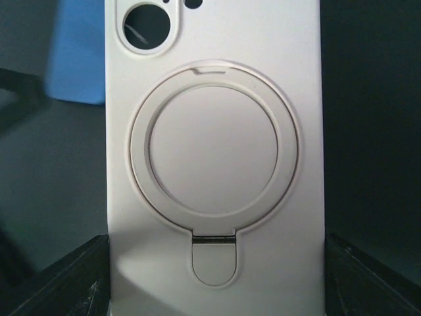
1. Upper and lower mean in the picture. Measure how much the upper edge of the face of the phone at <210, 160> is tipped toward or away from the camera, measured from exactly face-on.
0 degrees
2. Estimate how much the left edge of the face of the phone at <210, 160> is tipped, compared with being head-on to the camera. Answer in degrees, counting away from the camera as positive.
0
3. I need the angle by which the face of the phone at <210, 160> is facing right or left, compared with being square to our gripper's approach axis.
1 degree right
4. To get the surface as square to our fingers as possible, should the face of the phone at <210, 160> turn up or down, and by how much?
turn it 27 degrees down
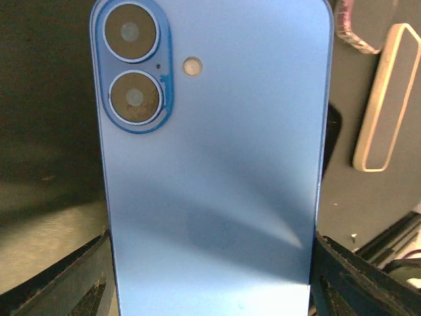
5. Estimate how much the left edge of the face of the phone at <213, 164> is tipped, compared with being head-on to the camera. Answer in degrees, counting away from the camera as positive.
0
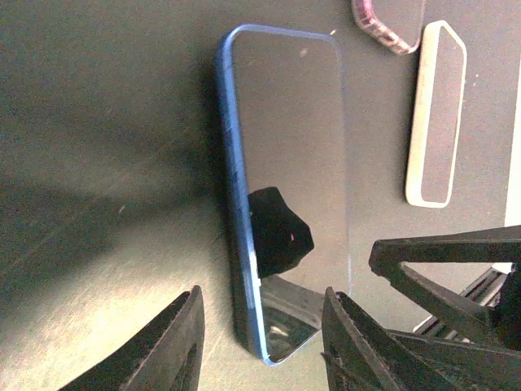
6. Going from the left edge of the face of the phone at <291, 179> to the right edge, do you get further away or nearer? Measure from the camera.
further away
